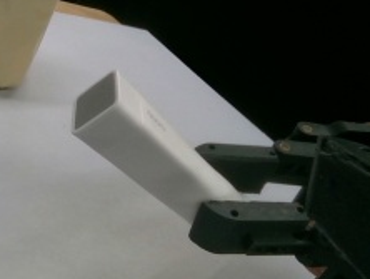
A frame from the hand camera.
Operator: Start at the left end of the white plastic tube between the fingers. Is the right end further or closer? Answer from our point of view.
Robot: further
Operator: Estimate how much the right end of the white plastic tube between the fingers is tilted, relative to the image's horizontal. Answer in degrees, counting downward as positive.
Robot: 39
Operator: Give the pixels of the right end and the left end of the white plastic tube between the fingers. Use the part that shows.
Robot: (228, 215) and (81, 94)
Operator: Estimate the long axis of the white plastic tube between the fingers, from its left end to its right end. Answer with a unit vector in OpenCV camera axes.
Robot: x=0.57, y=0.53, z=0.63
